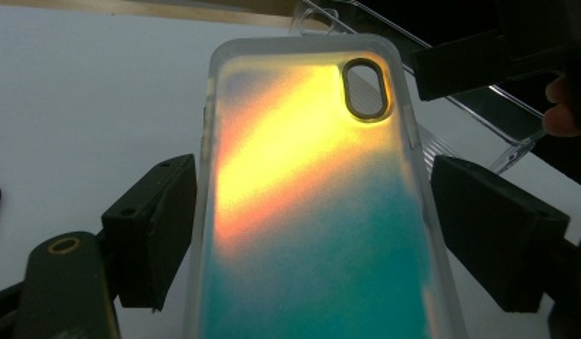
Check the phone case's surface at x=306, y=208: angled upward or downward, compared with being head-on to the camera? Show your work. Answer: Normal (right, down, forward): [-0.03, -0.34, -0.94]
Result: up
